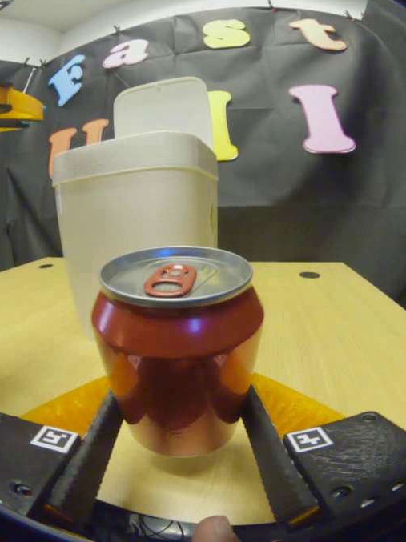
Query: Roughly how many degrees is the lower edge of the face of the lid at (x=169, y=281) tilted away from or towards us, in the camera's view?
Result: 64 degrees towards
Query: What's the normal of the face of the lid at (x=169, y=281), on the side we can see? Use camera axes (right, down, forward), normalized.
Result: [-0.02, -0.91, -0.41]
